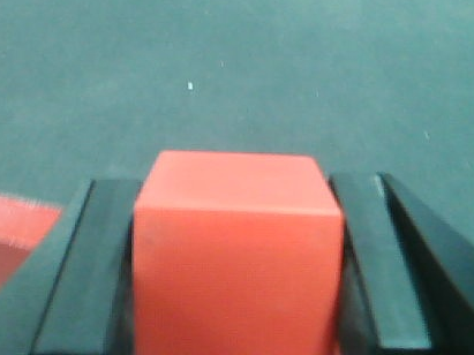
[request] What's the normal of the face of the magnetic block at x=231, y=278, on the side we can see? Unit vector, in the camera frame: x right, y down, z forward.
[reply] (0.02, 0.38, -0.93)
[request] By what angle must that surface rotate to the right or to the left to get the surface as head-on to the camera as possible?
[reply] turn it to the left by 1°
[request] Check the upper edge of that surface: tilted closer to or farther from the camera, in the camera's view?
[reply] closer to the camera
